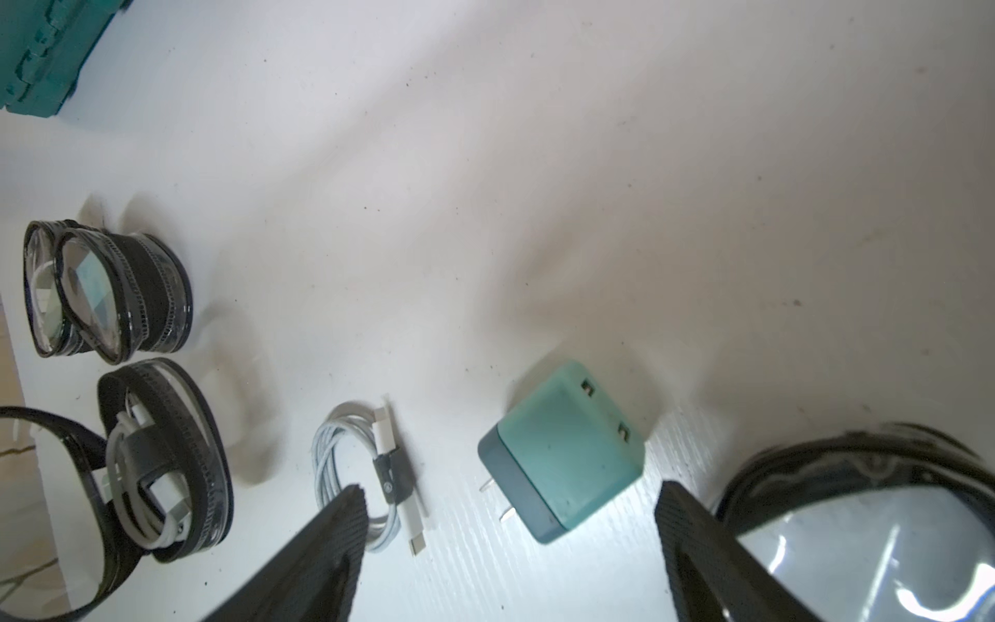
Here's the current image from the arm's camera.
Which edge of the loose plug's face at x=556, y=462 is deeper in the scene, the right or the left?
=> left
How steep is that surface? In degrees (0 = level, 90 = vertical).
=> 5°
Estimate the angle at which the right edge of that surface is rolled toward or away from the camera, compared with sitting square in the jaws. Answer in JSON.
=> {"direction": "toward", "degrees": 22}
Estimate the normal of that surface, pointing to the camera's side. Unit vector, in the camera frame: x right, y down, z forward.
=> [-0.40, 0.00, -0.92]
